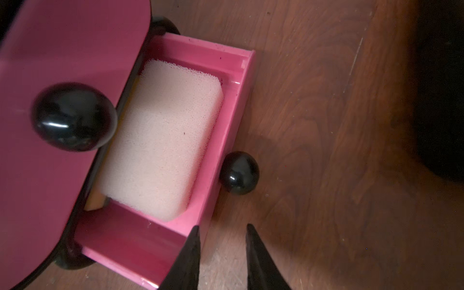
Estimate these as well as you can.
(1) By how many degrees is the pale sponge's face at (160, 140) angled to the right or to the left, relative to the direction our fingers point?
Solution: left by 3 degrees
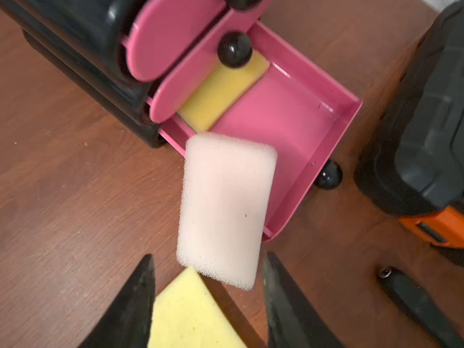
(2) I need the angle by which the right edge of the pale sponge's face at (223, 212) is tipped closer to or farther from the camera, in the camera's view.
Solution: closer by 6 degrees
